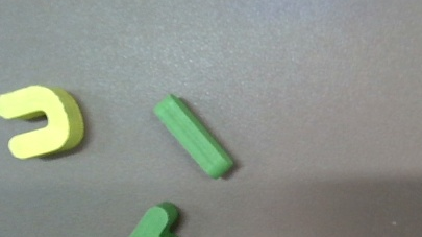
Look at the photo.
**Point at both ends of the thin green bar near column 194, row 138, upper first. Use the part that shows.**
column 161, row 100 and column 225, row 173

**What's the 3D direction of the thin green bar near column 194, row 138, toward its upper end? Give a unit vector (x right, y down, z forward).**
(-0.63, -0.74, 0.25)

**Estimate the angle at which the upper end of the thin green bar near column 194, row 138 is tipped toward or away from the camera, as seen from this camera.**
Away from the camera by 14°

